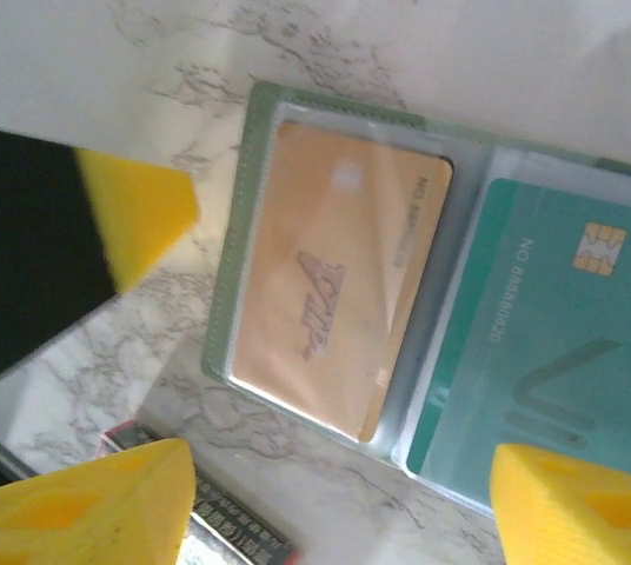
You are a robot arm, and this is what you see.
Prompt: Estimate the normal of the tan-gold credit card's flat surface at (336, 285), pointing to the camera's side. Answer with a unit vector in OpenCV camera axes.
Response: [-0.46, 0.12, -0.88]

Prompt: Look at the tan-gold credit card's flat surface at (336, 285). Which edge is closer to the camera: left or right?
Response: the right edge

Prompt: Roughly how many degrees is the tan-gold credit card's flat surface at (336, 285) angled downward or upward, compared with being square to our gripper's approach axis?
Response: 17° upward

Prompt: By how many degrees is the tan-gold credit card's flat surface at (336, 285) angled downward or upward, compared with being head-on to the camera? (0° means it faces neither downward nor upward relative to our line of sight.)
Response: 8° downward

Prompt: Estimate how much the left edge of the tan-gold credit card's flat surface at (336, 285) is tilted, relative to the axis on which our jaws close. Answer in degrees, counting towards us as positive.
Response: -23

